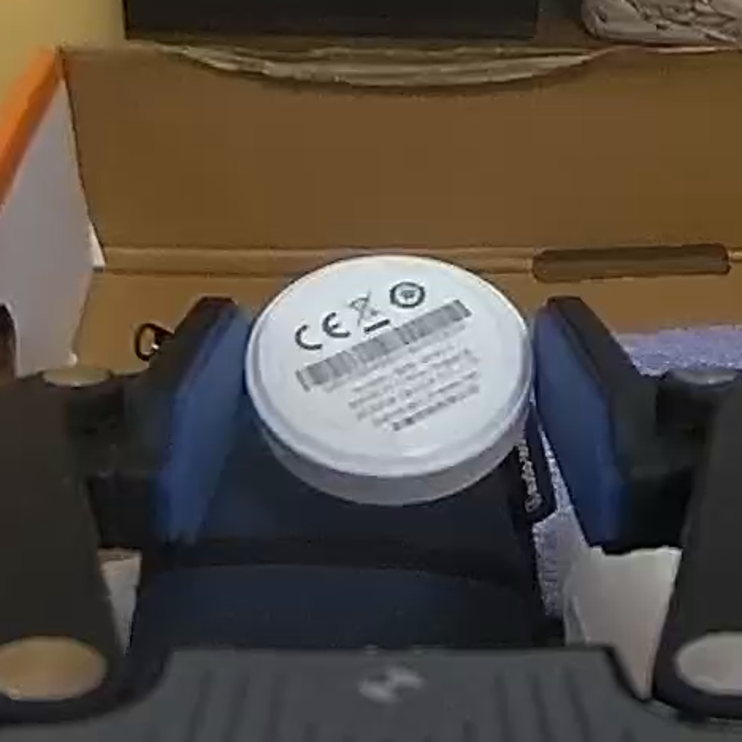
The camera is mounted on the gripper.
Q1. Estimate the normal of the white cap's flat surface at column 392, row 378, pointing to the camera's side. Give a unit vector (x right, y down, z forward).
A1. (0.02, -0.62, -0.78)

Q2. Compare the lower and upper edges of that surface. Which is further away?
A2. the upper edge

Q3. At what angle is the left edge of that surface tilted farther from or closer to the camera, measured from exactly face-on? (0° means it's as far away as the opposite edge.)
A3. 2 degrees closer to the camera

